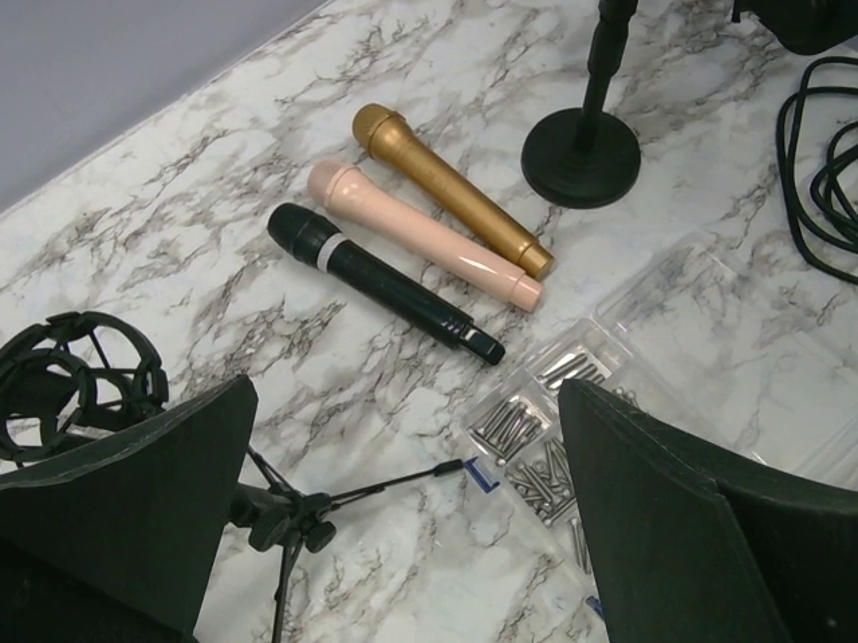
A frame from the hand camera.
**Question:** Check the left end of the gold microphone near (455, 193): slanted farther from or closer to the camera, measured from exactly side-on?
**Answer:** Farther

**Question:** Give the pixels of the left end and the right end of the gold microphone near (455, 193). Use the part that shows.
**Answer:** (358, 111) and (547, 271)

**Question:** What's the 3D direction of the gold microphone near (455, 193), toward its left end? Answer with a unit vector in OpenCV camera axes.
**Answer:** x=-0.70, y=-0.67, z=0.27

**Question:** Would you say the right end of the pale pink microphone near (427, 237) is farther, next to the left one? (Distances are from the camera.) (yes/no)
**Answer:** No

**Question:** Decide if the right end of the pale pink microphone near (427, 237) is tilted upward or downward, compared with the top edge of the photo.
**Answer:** Down

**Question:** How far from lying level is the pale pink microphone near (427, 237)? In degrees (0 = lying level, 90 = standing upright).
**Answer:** 4°

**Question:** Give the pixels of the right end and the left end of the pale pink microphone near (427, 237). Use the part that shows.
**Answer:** (538, 301) and (311, 171)

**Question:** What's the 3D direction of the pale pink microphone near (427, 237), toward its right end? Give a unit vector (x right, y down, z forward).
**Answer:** x=0.83, y=0.51, z=-0.23

